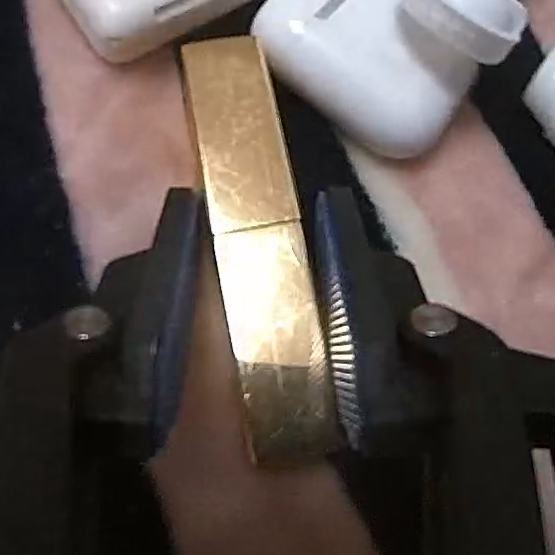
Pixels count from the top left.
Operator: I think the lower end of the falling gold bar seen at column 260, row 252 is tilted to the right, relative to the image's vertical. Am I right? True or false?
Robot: true
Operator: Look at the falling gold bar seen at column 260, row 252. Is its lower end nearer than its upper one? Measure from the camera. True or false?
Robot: true
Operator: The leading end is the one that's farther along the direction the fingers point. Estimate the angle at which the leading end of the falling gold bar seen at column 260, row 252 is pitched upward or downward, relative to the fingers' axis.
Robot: upward by 44°
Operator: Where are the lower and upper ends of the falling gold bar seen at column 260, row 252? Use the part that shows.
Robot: column 303, row 462 and column 219, row 38
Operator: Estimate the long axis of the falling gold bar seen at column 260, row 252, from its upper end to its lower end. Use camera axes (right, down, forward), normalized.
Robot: (0.20, 0.97, -0.14)
